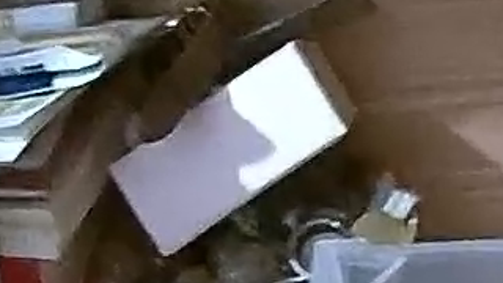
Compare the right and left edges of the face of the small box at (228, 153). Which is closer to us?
right

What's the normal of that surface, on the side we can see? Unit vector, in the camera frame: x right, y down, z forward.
[-0.13, 0.16, -0.98]

